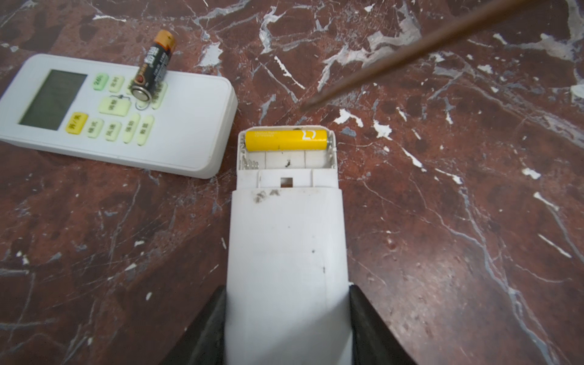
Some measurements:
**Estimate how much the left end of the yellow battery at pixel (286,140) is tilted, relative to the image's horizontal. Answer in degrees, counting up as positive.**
-2

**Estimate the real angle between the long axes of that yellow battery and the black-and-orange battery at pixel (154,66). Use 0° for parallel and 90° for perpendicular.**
85°

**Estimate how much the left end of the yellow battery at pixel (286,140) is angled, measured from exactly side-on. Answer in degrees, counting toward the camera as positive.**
-5

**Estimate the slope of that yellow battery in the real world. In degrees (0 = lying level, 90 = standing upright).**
2°

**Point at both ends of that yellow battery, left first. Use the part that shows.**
(245,142) and (327,139)

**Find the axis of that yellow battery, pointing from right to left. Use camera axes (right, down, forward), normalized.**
(-1.00, 0.02, 0.06)

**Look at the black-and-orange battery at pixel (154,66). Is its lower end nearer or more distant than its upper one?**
nearer

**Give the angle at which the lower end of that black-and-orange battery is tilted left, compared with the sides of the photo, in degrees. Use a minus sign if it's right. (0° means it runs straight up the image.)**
26

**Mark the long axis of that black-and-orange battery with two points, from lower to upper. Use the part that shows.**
(138,99) and (170,33)

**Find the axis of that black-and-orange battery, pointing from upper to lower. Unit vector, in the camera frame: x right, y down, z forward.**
(-0.09, 0.91, -0.40)

